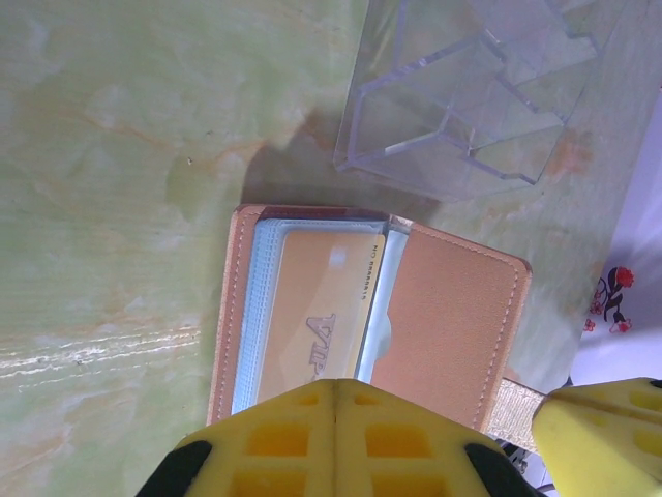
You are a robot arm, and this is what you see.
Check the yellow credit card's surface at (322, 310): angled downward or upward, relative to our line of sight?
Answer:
downward
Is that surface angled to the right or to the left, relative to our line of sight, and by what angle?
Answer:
to the right by 28°
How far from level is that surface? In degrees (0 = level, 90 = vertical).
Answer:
16°
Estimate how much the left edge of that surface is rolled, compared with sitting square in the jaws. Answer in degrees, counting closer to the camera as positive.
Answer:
28
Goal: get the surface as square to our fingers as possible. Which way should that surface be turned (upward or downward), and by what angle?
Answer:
turn it downward by 13°
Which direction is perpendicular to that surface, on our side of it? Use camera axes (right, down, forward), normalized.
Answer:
[0.46, 0.25, -0.85]
